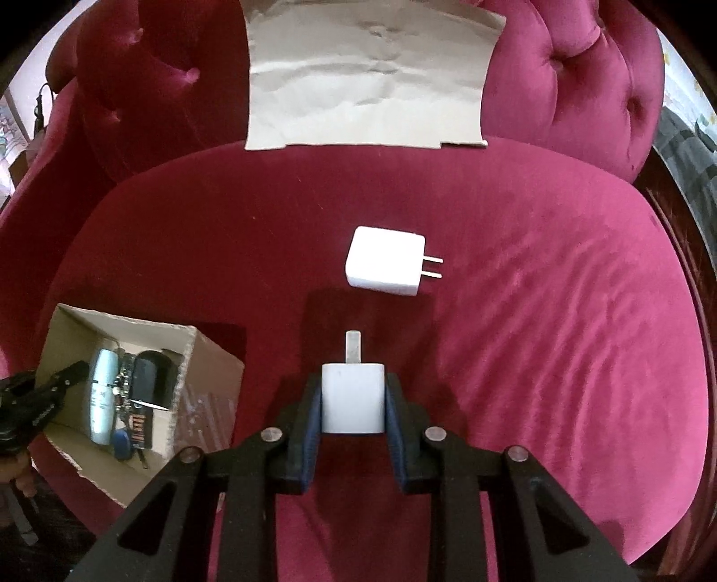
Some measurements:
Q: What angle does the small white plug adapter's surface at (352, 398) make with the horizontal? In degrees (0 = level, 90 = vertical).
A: 8°
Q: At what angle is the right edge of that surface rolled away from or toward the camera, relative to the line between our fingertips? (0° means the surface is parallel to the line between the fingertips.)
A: 0°
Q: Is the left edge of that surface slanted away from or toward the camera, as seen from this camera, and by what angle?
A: 0°
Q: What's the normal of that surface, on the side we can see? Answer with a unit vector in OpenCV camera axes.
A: [0.01, -0.34, -0.94]
